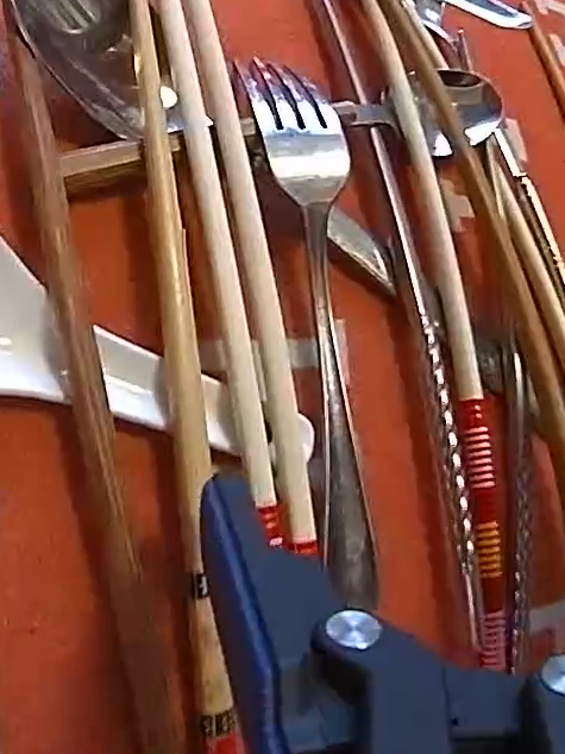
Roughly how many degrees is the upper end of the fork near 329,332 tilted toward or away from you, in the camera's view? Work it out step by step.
Ends: upper 287,54; lower 347,612
Axis, lower to upper (right, down, forward): [-0.10, -0.99, 0.05]
Result: away by 7 degrees
